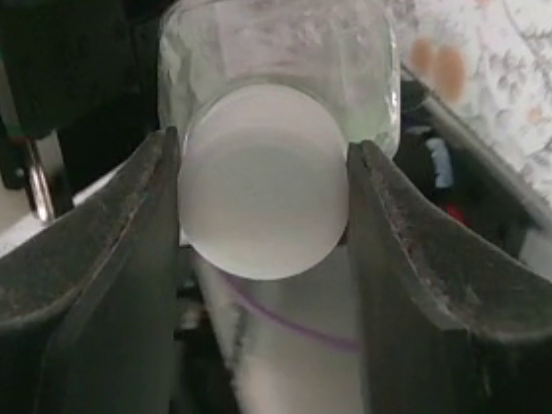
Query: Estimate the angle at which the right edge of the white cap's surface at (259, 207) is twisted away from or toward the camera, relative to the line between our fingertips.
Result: away by 1°
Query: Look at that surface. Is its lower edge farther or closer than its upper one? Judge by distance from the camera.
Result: farther
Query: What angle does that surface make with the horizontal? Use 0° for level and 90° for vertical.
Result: 74°
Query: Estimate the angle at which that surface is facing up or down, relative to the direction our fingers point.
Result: up by 29°
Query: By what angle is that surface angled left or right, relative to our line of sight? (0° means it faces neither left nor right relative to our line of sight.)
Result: 0°
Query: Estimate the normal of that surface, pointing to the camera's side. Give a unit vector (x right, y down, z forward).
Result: x=0.02, y=0.53, z=-0.85
